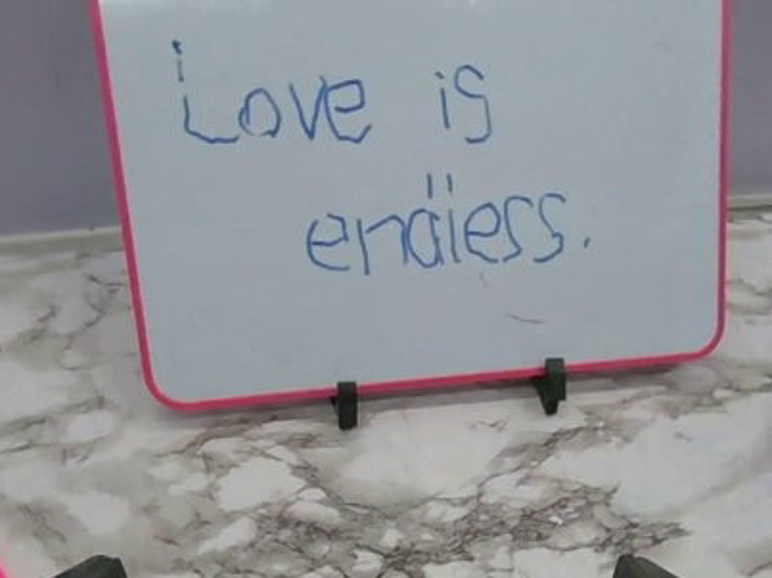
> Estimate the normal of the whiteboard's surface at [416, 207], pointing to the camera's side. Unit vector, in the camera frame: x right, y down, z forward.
(0.15, 0.03, -0.99)
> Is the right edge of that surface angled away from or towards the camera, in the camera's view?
away from the camera
